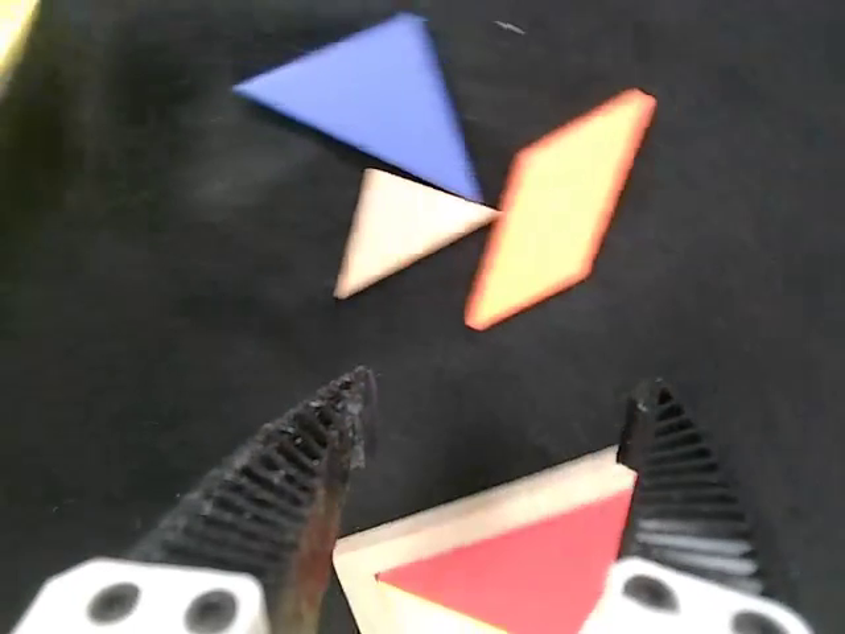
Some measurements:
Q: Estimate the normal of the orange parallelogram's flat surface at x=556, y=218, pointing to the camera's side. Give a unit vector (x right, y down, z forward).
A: x=0.10, y=0.26, z=-0.96
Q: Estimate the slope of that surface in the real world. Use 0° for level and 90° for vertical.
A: 1°.
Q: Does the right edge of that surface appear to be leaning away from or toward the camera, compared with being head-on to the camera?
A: Away.
